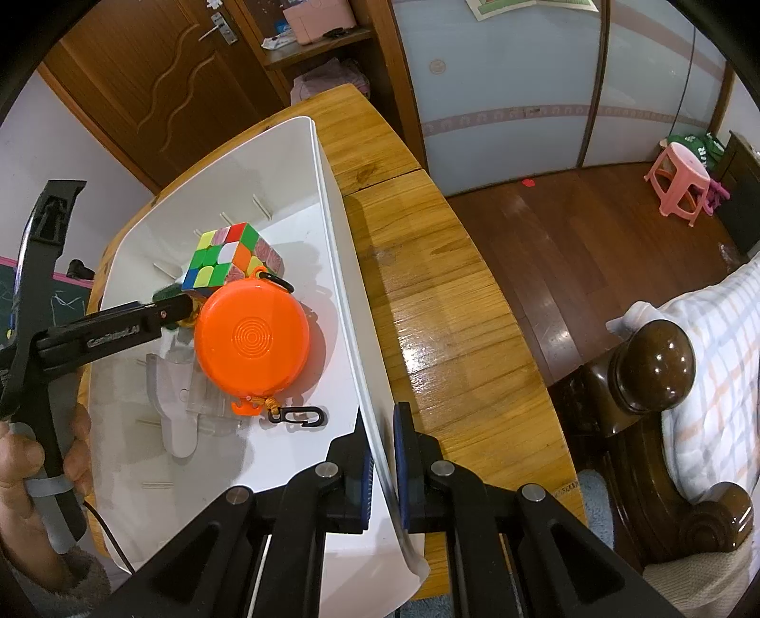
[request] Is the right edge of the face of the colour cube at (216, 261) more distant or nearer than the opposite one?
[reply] Nearer
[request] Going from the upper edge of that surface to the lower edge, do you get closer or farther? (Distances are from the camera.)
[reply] Closer
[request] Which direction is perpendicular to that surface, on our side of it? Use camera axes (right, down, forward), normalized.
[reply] [-0.24, -0.39, -0.89]
